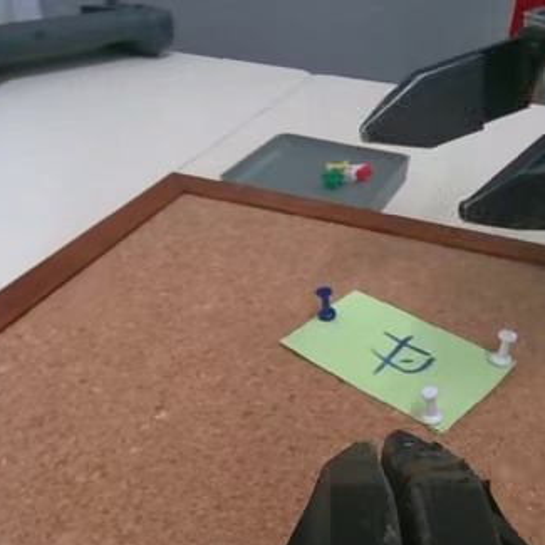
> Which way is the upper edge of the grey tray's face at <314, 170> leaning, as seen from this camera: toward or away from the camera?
away
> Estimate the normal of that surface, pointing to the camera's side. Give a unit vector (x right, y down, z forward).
[0.00, -0.87, -0.48]
